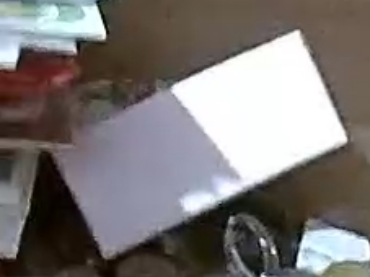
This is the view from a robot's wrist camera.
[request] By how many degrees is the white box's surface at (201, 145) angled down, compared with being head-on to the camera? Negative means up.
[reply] 4
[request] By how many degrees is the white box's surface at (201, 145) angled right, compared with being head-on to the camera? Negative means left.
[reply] 7
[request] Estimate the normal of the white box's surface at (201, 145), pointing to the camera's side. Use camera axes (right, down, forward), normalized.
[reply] x=0.10, y=0.06, z=-0.99
